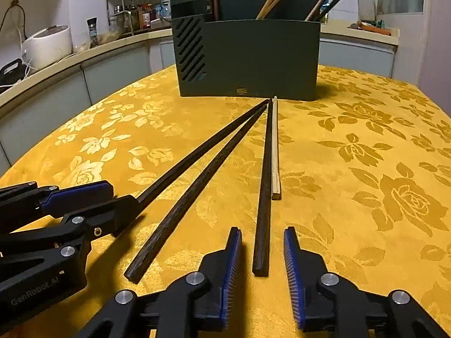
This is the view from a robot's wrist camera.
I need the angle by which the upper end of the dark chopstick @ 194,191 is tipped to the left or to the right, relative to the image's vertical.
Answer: Right by 38 degrees
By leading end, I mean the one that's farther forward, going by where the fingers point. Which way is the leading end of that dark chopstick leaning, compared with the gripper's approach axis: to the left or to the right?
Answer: Right
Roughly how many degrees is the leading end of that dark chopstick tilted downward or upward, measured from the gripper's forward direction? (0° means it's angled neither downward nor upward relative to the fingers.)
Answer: Up by 23 degrees
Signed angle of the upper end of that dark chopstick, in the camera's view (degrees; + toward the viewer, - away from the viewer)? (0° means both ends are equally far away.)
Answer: -49
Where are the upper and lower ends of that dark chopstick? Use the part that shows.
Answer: 265,105 and 129,280
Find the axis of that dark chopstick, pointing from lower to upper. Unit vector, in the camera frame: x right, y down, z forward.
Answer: [0.41, -0.55, 0.73]
